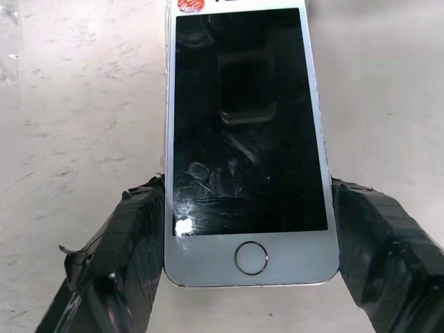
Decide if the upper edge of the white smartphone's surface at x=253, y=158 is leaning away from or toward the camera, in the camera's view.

away from the camera

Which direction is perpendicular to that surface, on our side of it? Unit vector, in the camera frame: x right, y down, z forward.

x=-0.04, y=-0.24, z=-0.97

